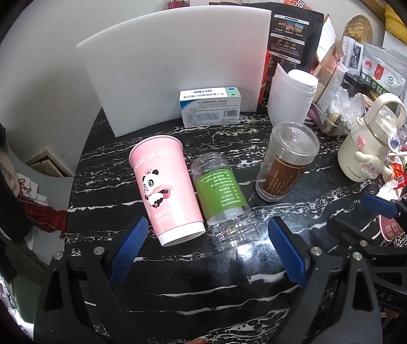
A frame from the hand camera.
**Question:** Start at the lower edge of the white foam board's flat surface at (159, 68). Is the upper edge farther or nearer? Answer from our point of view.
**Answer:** Nearer.

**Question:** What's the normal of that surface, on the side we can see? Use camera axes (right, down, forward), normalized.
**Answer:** x=0.13, y=0.85, z=-0.52

